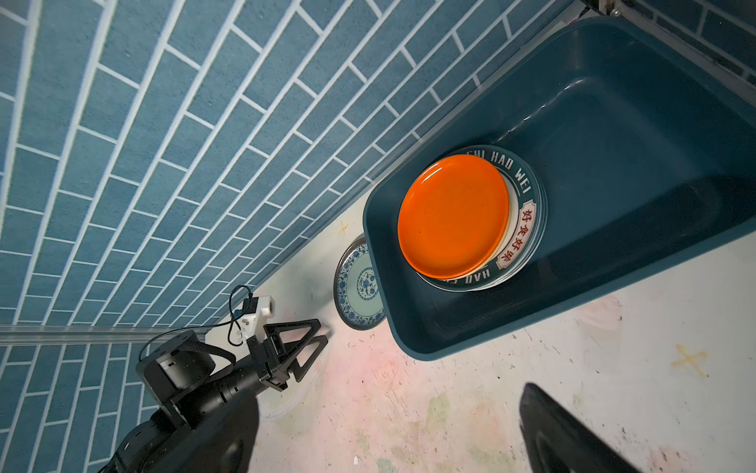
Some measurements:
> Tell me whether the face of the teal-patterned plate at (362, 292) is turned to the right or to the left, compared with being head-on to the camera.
to the left
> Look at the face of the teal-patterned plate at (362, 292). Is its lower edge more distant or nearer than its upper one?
nearer
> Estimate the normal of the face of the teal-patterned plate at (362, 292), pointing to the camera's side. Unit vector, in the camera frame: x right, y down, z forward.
[-0.62, -0.27, -0.74]
